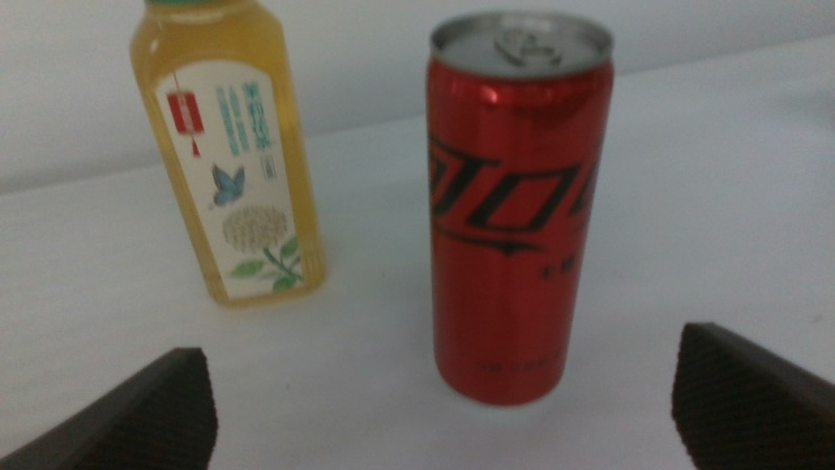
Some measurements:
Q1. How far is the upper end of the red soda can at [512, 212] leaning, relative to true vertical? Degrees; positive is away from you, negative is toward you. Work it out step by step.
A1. Ends: upper [525, 12]; lower [501, 404]
Axis, lower to upper (right, down, forward): (-0.04, -0.84, -0.54)
Up: (-0.07, -0.80, -0.60)
Result: 4

